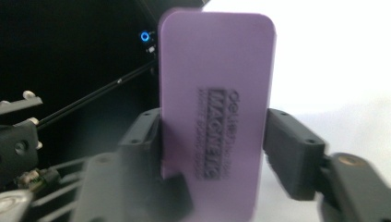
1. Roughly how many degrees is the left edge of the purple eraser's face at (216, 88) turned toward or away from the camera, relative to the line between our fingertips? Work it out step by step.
Normal (right, down, forward): [0.05, 0.17, -0.98]
Line between the fingertips: [1.00, 0.01, 0.01]
Result: Toward by 2°
